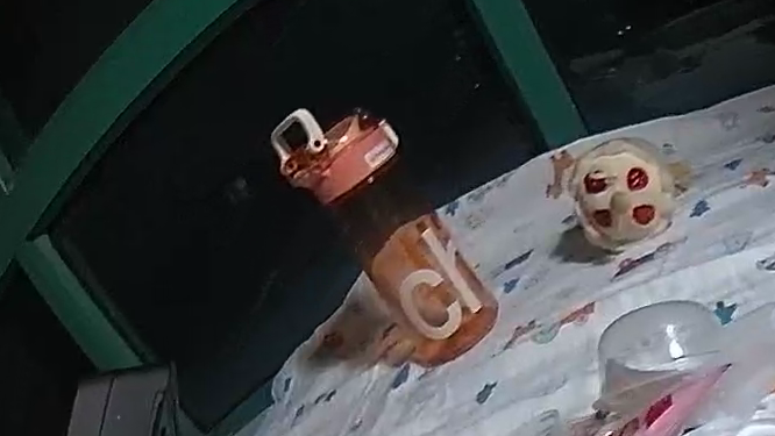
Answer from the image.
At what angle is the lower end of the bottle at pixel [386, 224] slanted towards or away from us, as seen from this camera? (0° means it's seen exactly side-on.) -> away from us by 6°
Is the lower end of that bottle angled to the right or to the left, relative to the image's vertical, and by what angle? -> to the right by 33°
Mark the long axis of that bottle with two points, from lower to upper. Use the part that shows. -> [470, 349] and [308, 100]
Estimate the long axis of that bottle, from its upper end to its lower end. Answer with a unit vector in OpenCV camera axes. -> x=0.57, y=0.82, z=0.09
